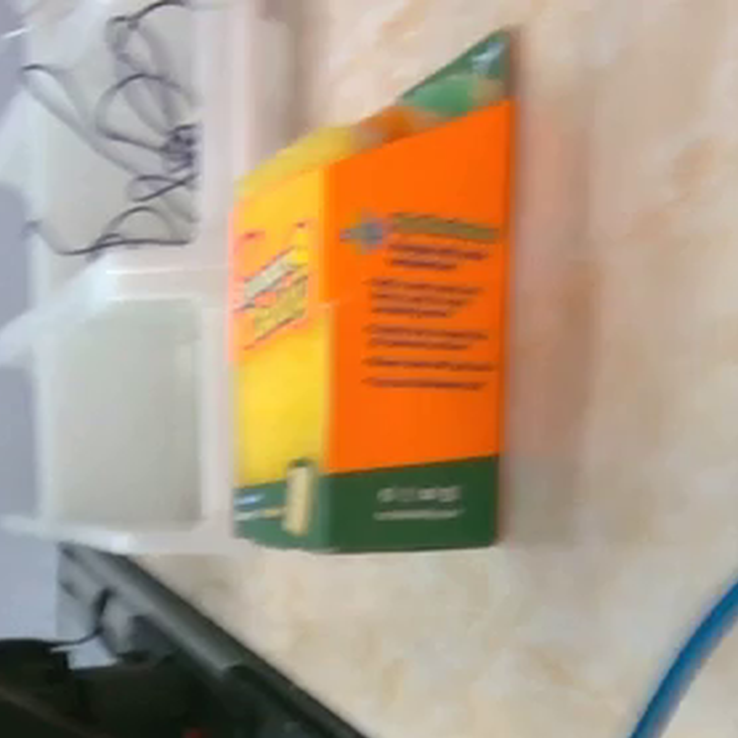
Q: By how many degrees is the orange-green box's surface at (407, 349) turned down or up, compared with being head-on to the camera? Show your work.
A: Normal (right, down, forward): (0.49, -0.05, -0.87)
Result: 5° up.
